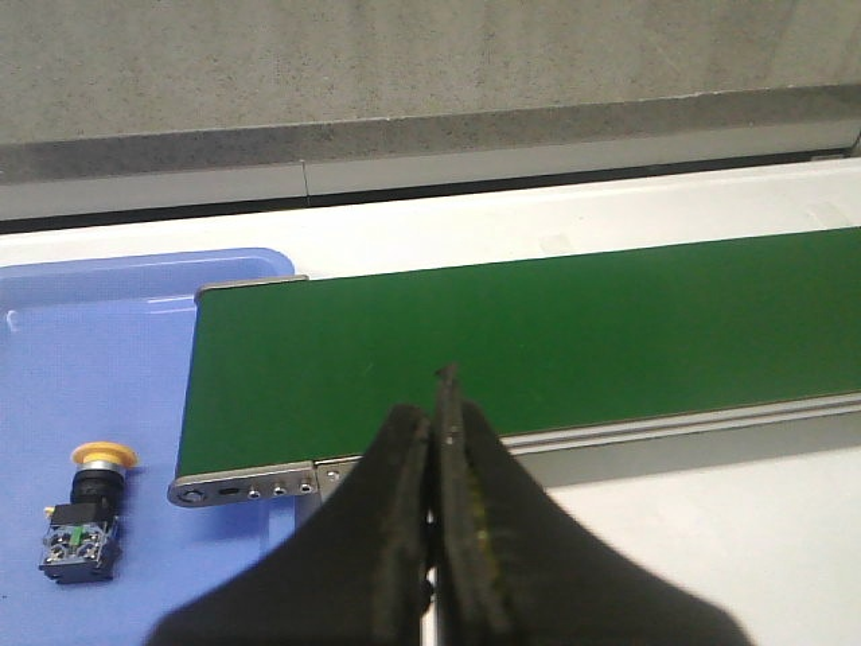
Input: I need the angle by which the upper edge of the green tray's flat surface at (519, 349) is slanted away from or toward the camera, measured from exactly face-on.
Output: 40 deg away from the camera
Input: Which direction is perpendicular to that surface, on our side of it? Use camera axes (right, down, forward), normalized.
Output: [-0.01, -0.67, -0.75]
